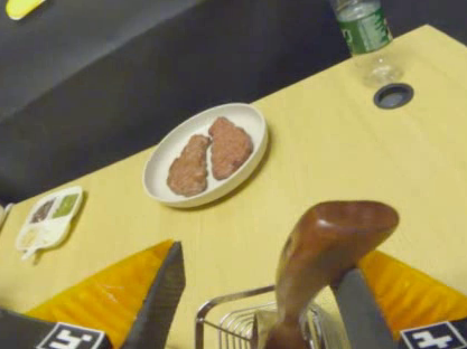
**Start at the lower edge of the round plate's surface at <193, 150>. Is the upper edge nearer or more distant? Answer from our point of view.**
more distant

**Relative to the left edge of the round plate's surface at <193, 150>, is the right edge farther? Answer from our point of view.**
no

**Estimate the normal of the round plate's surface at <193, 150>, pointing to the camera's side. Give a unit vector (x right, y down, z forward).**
[-0.49, -0.60, -0.63]

